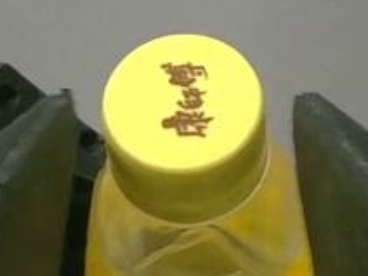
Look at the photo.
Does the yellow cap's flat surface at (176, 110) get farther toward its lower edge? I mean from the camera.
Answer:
No
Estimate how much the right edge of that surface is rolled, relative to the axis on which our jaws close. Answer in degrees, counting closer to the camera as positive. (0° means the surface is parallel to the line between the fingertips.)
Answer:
5
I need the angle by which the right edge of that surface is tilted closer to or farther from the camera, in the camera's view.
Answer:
Closer to the camera by 6°
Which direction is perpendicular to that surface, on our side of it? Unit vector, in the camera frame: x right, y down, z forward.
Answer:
(-0.08, -0.40, -0.91)
